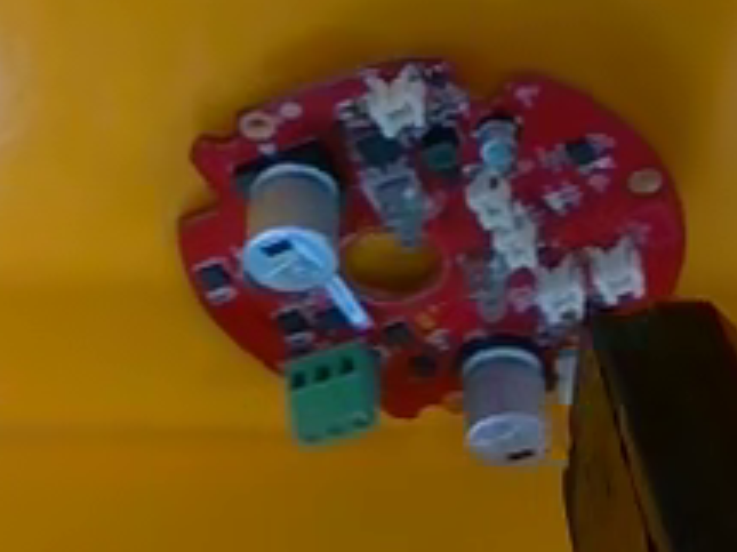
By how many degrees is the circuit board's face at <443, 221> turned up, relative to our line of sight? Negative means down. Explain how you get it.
Normal (right, down, forward): [0.01, 0.77, -0.64]
Result: -48
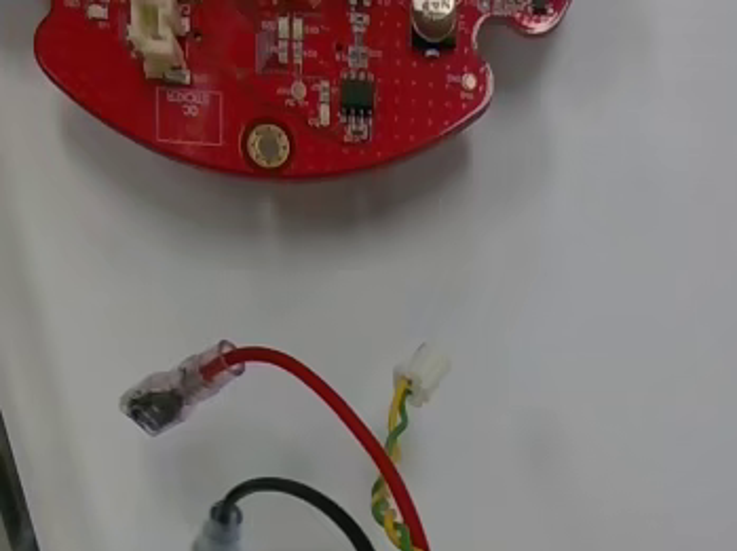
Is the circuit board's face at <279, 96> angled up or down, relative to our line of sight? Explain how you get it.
Normal (right, down, forward): [-0.06, -0.23, -0.97]
Result: Up
